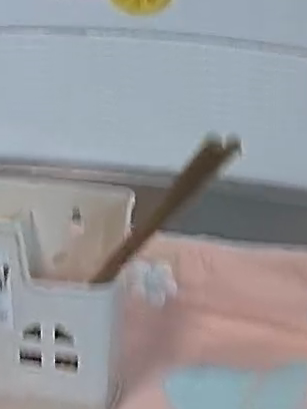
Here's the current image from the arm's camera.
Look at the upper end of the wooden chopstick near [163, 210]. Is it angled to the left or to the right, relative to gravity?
To the right.
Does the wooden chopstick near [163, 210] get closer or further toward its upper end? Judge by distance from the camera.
Closer.
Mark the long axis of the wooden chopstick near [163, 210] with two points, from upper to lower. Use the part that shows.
[233, 136] and [93, 285]
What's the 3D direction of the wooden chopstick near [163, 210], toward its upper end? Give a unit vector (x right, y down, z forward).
x=0.49, y=-0.55, z=-0.67
